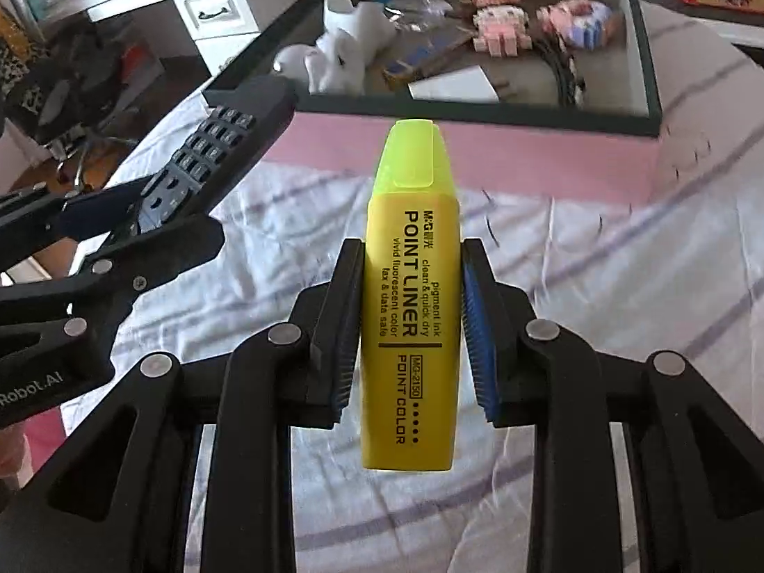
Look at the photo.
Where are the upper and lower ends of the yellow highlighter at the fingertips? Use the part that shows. (415, 119) and (407, 470)
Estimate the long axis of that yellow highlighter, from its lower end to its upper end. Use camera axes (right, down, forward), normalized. x=0.05, y=-0.98, z=0.20
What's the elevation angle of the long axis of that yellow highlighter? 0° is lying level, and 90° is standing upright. 16 degrees
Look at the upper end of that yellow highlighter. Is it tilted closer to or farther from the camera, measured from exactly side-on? farther
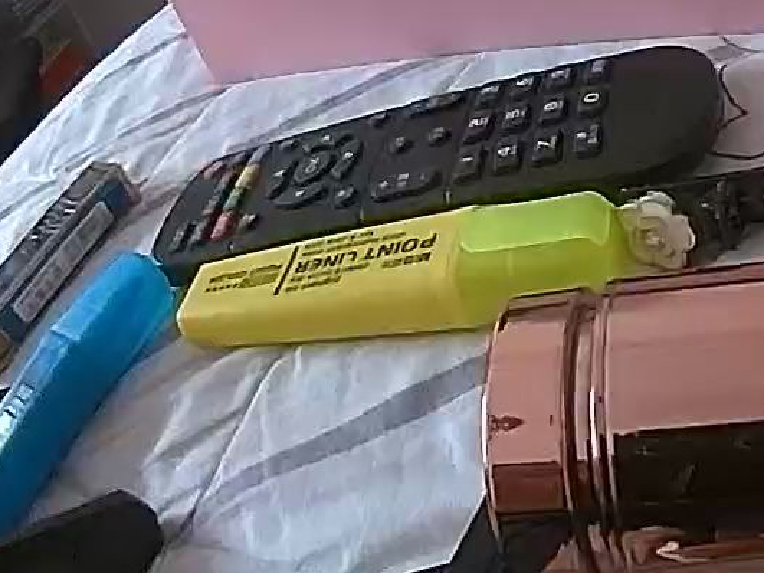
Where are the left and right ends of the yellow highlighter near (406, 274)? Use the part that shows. (176, 318) and (639, 233)
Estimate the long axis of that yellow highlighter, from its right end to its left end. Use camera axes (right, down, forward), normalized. x=-0.85, y=0.15, z=0.50
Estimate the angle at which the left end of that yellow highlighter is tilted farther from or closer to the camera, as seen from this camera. 31 degrees farther
